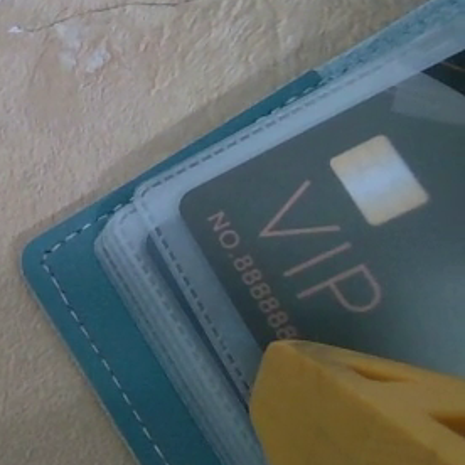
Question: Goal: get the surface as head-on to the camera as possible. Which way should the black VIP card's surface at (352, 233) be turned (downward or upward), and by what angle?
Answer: turn it 2° down

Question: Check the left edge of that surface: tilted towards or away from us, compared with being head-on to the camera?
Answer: towards

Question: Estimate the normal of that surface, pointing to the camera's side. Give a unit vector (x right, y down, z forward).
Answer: [0.25, -0.03, -0.97]

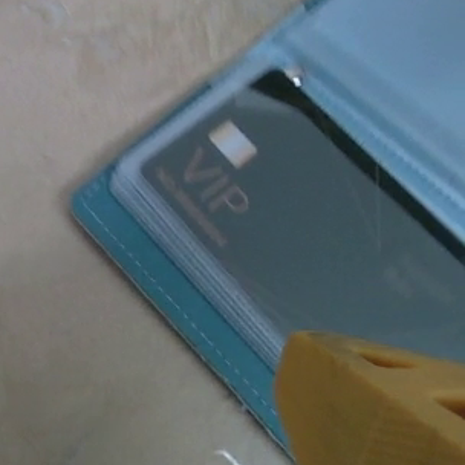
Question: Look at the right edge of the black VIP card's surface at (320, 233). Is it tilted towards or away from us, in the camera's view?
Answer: away

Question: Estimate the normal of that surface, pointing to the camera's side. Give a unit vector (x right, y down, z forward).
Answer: [0.34, -0.21, -0.92]

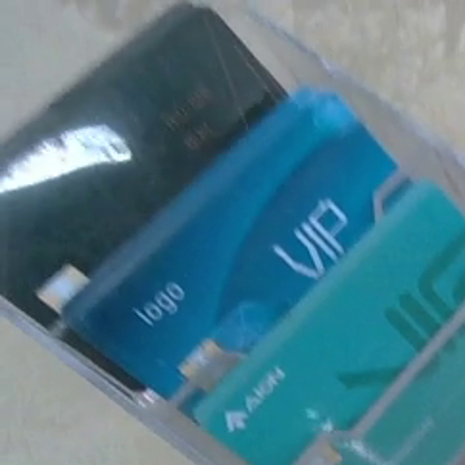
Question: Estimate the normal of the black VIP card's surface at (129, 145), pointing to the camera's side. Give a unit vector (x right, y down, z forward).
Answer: [0.08, -0.13, -0.99]

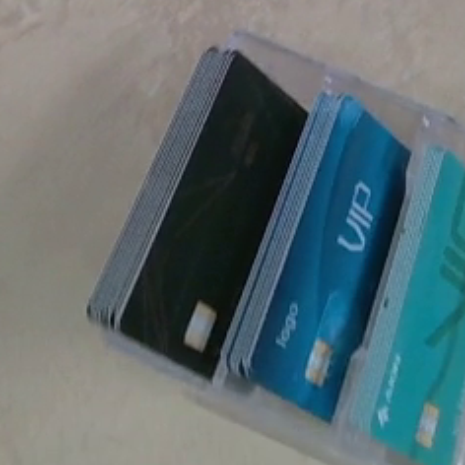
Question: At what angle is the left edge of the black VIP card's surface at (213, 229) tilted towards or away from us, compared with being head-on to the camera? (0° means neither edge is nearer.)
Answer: 41° towards

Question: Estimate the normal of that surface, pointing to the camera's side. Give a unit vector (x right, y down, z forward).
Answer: [0.67, 0.10, -0.74]

